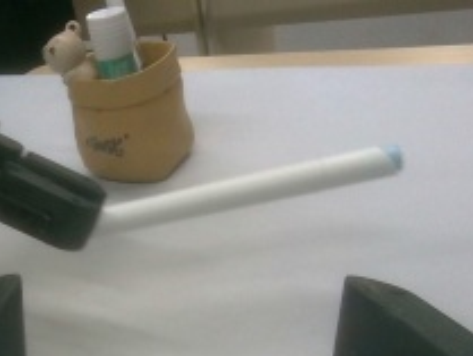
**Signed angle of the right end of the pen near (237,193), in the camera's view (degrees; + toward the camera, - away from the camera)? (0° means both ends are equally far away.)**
1

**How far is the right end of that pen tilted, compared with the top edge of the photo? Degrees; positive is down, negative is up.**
-12

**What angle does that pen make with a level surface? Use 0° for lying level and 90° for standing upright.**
3 deg

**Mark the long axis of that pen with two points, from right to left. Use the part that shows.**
(402,158) and (93,224)

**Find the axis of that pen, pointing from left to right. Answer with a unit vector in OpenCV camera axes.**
x=0.98, y=-0.20, z=-0.01

